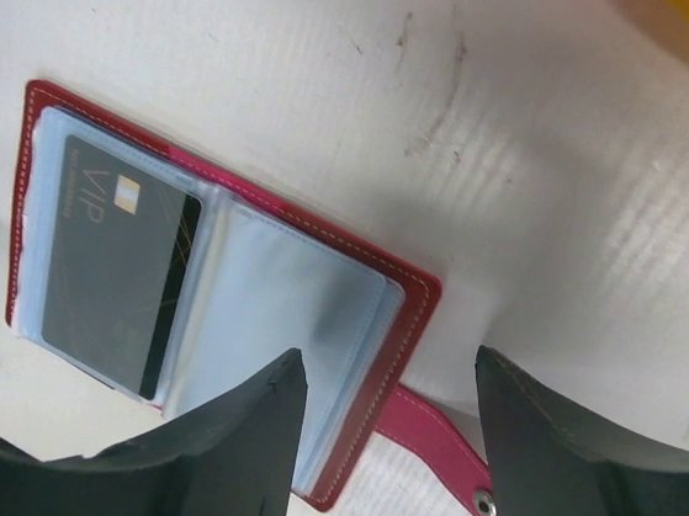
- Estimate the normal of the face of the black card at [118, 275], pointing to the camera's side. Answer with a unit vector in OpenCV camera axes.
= [-0.36, 0.21, -0.91]
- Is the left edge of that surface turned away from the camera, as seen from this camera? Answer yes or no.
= yes
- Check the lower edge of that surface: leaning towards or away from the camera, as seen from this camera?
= away from the camera
